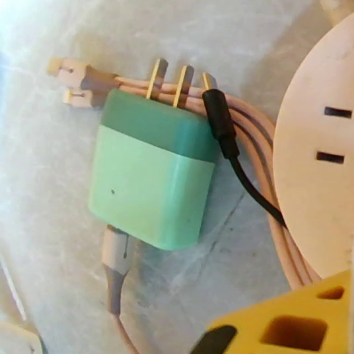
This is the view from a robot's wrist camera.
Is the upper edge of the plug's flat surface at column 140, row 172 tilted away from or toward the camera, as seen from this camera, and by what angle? Away by 3 degrees
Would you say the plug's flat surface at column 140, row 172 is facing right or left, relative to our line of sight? Left
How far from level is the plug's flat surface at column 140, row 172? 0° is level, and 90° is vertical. 2 degrees
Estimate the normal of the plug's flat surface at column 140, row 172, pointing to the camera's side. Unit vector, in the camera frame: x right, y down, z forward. (-0.50, -0.03, -0.86)
